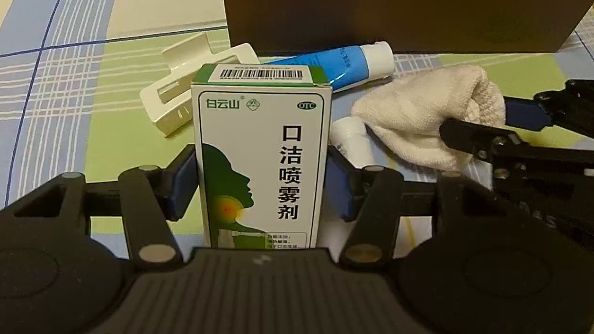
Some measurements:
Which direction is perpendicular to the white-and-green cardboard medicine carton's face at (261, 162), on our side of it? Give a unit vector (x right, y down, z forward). (0.03, 0.45, -0.89)
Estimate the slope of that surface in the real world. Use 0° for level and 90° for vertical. 46 deg
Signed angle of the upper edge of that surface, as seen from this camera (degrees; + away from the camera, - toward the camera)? -26
